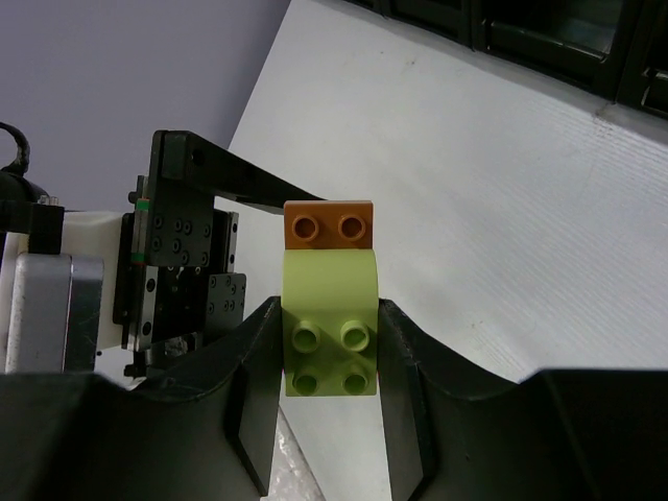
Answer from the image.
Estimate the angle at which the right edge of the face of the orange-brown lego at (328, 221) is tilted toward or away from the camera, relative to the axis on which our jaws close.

Away by 1 degree.

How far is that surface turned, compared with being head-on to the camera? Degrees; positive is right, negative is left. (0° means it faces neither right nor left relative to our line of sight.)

0

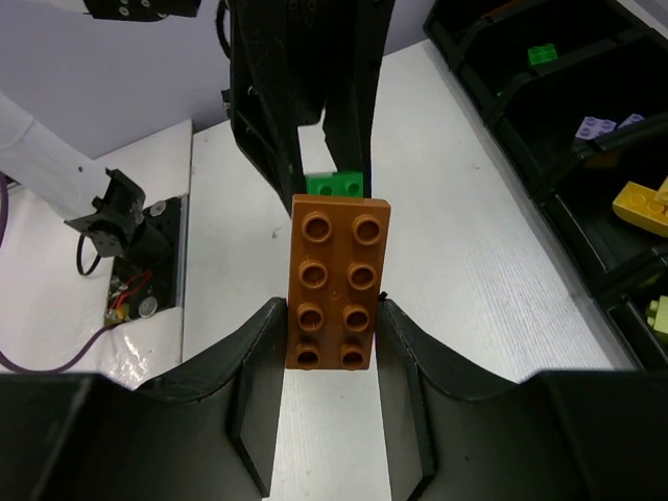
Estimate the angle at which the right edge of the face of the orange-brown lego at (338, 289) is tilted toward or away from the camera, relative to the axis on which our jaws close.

Away by 4 degrees.

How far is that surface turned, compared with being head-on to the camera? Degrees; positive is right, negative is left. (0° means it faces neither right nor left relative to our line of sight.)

4

